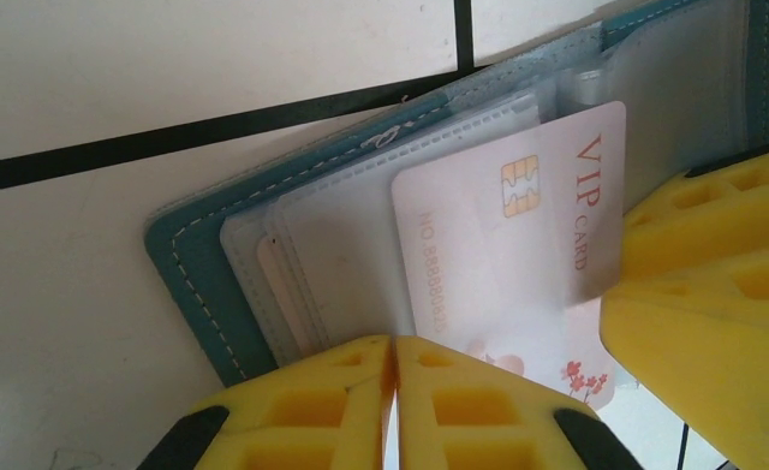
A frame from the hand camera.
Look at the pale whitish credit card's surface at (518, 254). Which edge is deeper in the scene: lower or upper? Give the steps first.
Normal (right, down, forward): (0.39, 0.34, -0.86)
Result: lower
